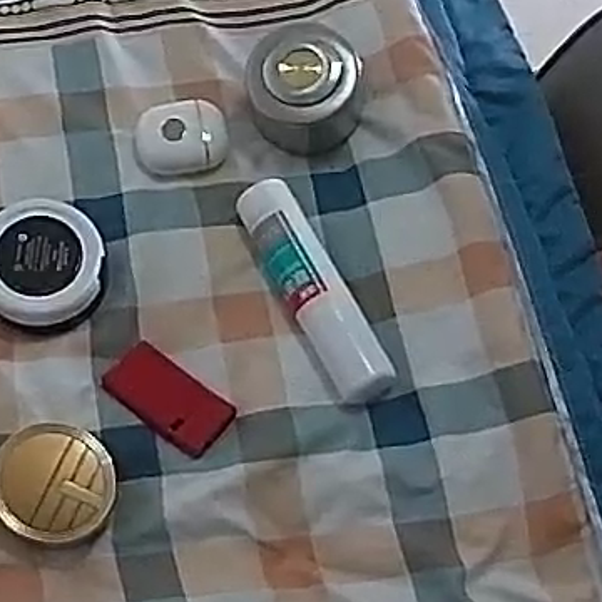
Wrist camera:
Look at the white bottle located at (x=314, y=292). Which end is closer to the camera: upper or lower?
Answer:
The lower end
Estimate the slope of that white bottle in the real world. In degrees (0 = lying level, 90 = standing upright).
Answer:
1 degree
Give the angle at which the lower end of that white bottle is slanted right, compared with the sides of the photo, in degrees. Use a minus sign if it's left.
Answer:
29
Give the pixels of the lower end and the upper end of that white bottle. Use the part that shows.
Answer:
(x=374, y=400) and (x=254, y=183)
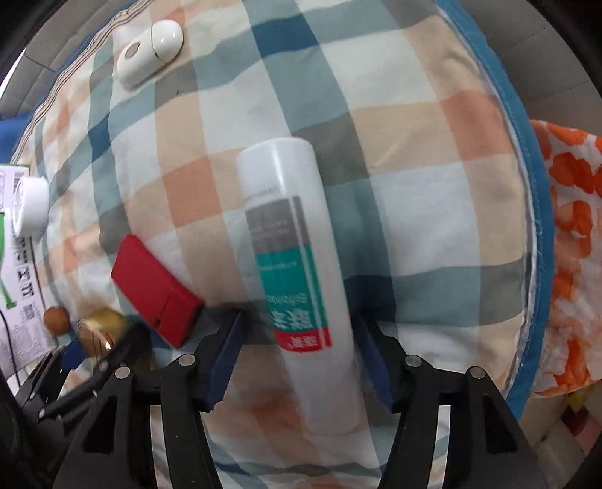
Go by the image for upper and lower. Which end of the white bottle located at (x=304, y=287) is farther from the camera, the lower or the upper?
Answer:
The lower end
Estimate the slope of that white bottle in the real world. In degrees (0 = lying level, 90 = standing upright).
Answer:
1 degree
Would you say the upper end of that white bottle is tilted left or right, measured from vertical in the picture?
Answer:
Left
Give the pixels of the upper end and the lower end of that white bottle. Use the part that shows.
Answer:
(x=271, y=139) and (x=337, y=434)
